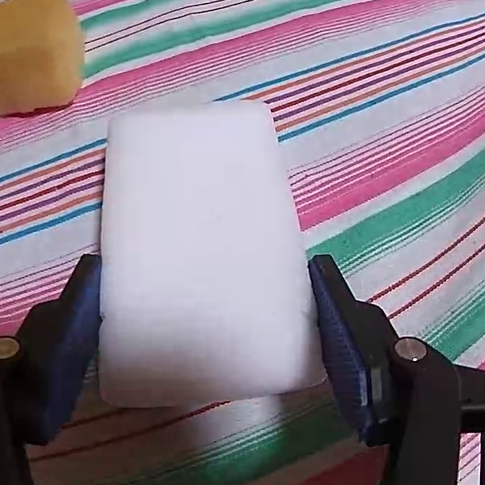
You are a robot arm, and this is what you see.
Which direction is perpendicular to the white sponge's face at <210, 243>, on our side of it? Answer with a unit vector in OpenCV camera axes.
x=0.04, y=-0.45, z=-0.89

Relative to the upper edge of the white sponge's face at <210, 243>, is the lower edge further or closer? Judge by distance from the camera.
Closer

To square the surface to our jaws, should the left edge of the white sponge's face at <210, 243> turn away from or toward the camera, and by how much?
Turn it 2° toward the camera

